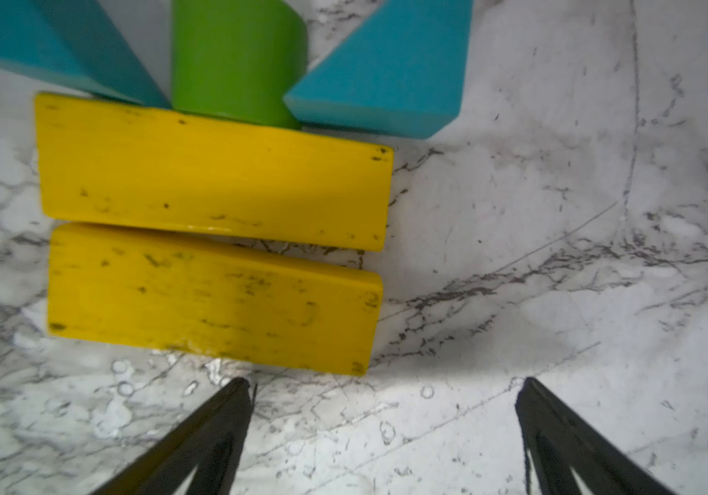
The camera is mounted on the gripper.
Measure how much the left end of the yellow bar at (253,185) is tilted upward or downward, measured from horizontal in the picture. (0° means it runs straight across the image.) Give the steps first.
Ends: left (35,154); right (388,204)
Result: up by 8 degrees
